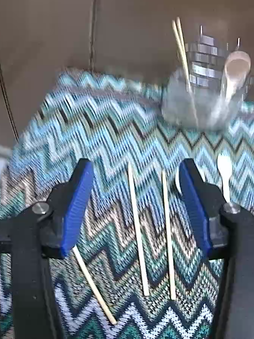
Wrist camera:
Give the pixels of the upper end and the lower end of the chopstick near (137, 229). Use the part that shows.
(128, 161) and (147, 296)

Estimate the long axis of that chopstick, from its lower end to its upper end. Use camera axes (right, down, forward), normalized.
(-0.09, -0.84, 0.54)

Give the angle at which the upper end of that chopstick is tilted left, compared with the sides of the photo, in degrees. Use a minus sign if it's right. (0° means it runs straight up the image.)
8

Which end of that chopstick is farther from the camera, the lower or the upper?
upper

